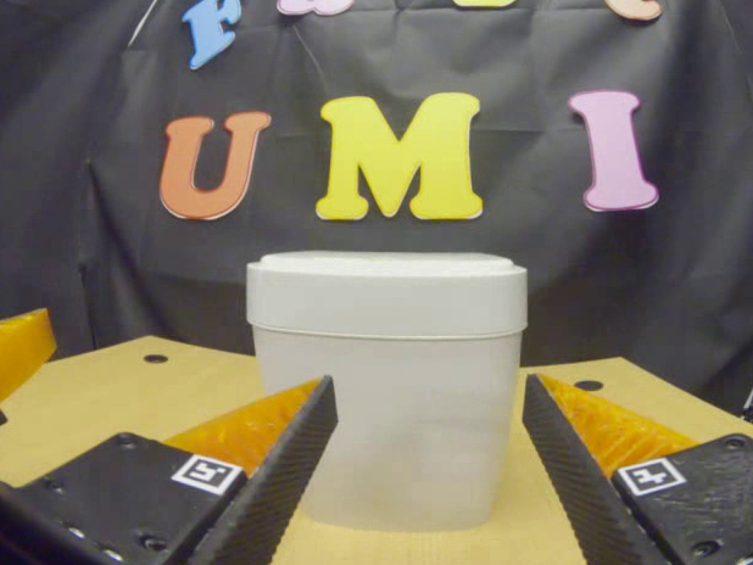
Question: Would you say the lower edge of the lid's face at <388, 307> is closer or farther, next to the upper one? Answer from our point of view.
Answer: farther

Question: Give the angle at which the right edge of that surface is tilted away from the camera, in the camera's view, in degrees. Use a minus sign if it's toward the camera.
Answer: -4

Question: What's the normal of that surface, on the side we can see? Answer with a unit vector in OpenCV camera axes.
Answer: x=-0.10, y=0.17, z=-0.98

